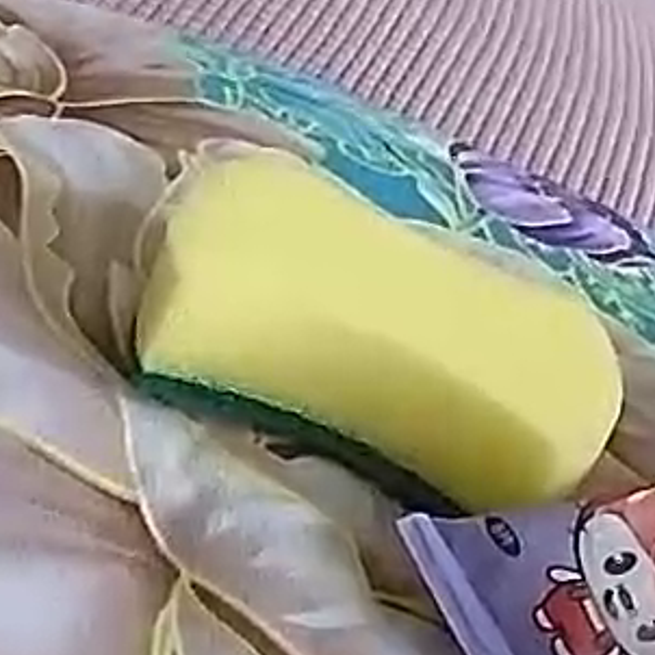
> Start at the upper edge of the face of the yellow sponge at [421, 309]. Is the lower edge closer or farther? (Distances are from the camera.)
closer
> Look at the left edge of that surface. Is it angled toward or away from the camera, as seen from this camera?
toward the camera
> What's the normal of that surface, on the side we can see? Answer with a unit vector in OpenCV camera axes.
x=0.38, y=-0.77, z=-0.51
